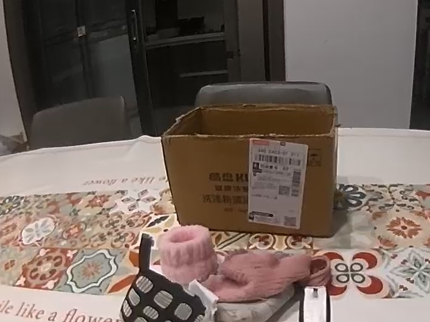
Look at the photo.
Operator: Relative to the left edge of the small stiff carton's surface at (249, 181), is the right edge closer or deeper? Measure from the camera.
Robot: closer
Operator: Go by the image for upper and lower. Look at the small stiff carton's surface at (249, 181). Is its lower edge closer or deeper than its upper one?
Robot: deeper
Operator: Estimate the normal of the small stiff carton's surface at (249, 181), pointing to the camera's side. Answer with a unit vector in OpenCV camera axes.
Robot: [-0.34, 0.41, -0.84]
